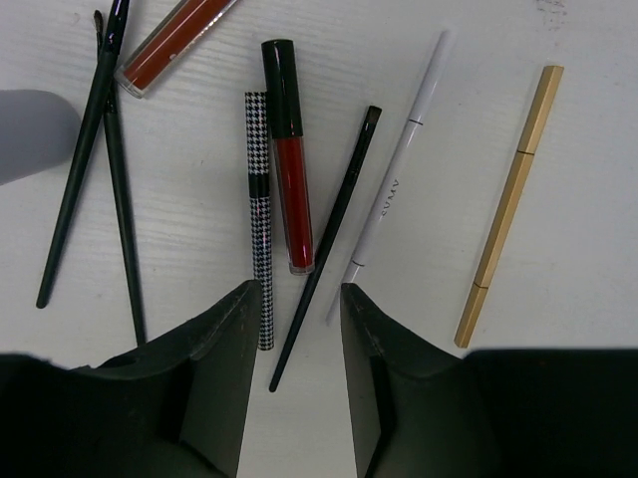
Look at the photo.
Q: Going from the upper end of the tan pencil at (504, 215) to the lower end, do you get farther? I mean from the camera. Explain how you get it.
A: Ends: lower (459, 346); upper (554, 66)
Axis, upper to lower (right, down, forward): (-0.17, 0.93, 0.32)
Result: Yes
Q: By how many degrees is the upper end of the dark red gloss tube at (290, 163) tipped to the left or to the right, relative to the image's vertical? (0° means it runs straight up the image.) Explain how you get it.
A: Ends: upper (276, 39); lower (303, 274)
Result: 7° left
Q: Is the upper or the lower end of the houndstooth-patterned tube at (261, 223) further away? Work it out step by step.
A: Ends: lower (268, 349); upper (254, 93)
Axis, upper to lower (right, down, forward): (-0.01, 0.93, 0.38)
Result: Lower
